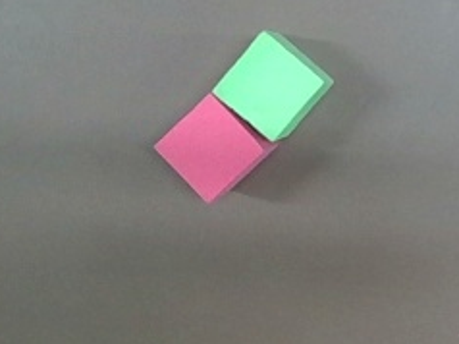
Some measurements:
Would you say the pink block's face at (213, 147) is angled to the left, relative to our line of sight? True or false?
true
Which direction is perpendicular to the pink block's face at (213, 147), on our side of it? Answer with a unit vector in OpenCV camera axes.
[-0.28, 0.16, -0.95]
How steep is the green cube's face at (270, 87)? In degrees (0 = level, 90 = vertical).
0 degrees
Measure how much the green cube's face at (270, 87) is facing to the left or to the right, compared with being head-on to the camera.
left by 13 degrees
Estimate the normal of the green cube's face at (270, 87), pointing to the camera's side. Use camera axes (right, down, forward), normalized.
[-0.28, 0.17, -0.95]
